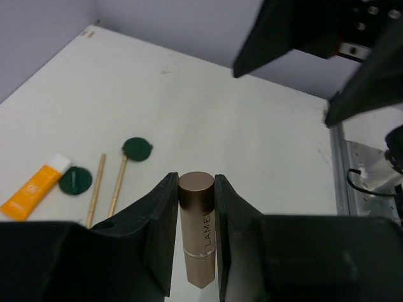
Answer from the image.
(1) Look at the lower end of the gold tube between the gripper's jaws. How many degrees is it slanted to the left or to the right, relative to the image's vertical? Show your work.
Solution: Ends: lower 201,288; upper 195,171
Result: right by 3°
